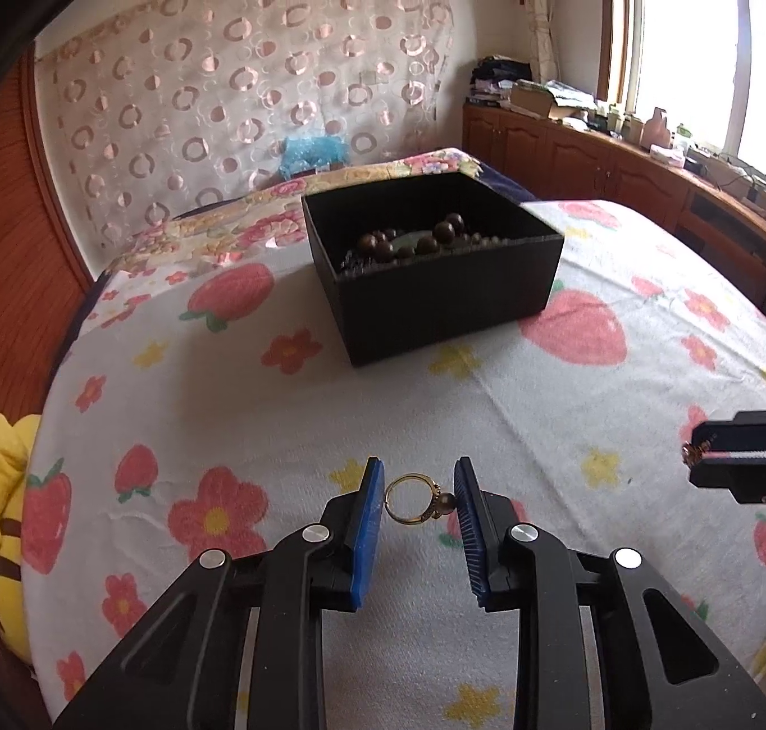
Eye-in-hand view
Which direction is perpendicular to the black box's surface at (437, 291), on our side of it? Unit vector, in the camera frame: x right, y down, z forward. [0.32, 0.69, -0.65]
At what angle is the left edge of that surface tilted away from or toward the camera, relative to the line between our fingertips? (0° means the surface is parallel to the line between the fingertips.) 23 degrees toward the camera.
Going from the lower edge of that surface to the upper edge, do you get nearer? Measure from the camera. Yes.
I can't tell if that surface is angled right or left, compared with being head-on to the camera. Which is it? Right.
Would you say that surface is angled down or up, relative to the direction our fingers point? Down.
